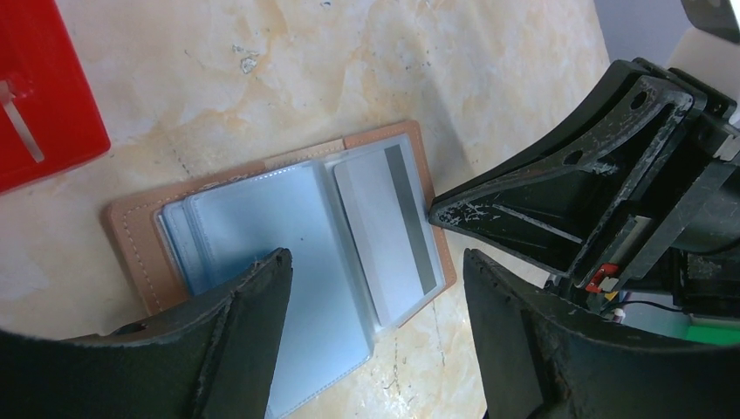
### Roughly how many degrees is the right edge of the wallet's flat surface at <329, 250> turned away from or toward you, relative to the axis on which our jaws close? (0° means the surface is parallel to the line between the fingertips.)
40 deg away from me

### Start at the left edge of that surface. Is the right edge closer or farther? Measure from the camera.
Farther

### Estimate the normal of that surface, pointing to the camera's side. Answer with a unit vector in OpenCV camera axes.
[0.64, -0.05, -0.77]

